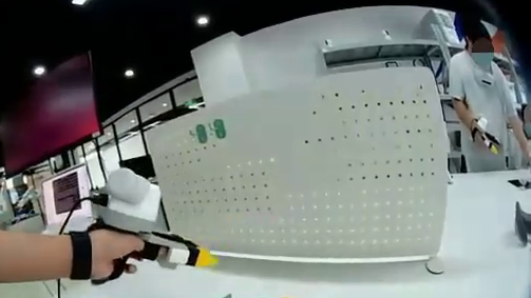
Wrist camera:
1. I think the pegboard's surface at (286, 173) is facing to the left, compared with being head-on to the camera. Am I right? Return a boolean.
true
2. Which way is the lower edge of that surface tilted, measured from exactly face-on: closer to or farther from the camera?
farther
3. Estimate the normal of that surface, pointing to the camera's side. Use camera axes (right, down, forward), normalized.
x=-0.33, y=0.11, z=-0.94
